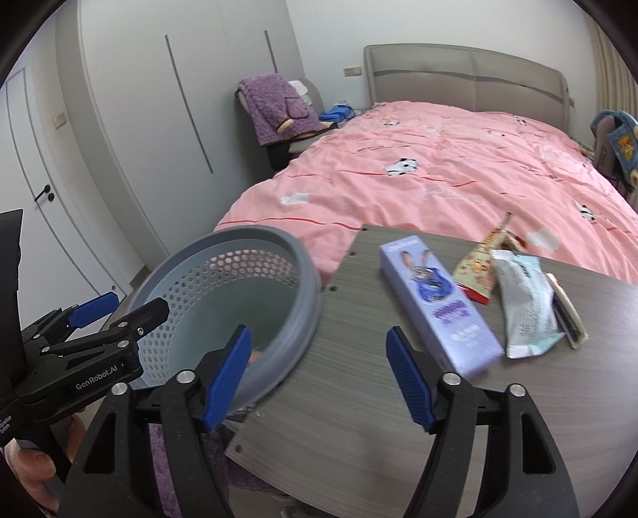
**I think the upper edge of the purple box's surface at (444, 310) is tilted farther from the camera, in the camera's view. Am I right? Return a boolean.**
True

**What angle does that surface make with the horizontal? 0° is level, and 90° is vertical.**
1 deg.

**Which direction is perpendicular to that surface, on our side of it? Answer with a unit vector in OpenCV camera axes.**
[-0.20, -0.72, -0.66]

